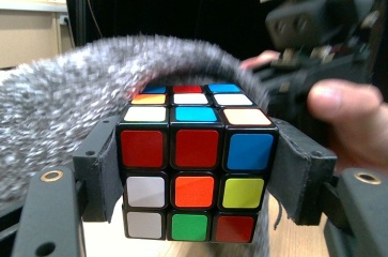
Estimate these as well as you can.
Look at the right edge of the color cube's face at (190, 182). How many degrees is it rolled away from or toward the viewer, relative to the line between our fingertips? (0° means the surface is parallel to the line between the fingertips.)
toward by 2 degrees
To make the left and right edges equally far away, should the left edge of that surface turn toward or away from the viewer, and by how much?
turn it away from the viewer by 3 degrees
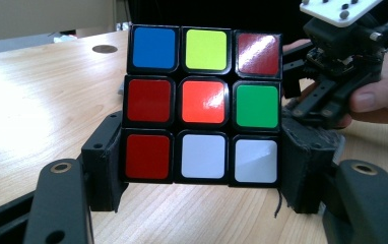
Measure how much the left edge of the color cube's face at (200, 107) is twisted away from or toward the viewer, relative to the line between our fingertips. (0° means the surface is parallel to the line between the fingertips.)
away by 1 degree
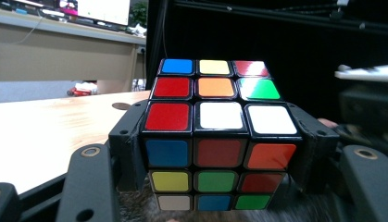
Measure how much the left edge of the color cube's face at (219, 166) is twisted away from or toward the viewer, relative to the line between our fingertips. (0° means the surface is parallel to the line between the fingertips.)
away by 1 degree
